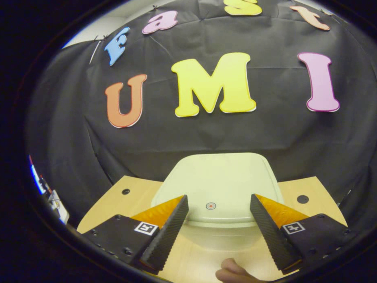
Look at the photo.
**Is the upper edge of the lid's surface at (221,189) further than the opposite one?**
Yes

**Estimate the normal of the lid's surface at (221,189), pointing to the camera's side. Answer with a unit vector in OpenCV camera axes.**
x=-0.18, y=-0.91, z=-0.36

